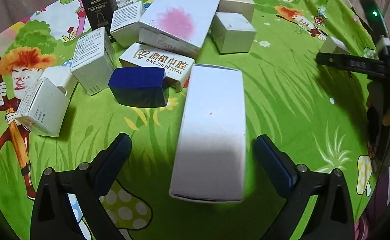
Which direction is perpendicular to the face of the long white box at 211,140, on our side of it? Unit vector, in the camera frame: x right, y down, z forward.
[0.01, -0.39, -0.92]
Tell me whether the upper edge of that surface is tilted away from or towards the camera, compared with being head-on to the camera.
away
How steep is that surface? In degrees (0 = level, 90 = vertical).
1 degree
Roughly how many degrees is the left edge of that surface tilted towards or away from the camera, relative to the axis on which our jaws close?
1 degree away
